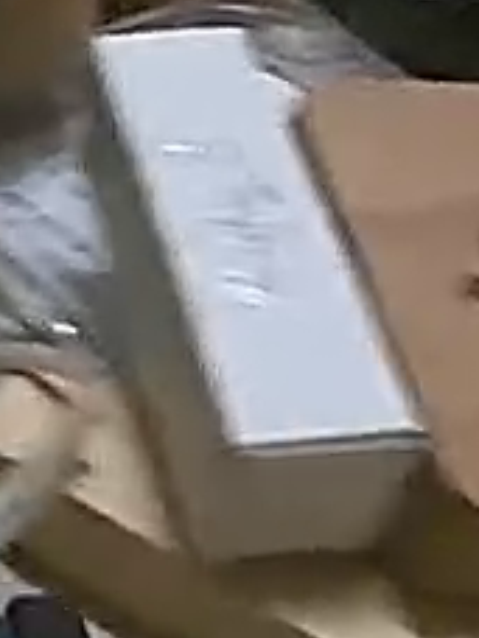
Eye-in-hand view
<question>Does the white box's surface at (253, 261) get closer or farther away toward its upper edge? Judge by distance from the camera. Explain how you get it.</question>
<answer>Normal (right, down, forward): x=0.20, y=-0.69, z=-0.69
Result: farther away</answer>
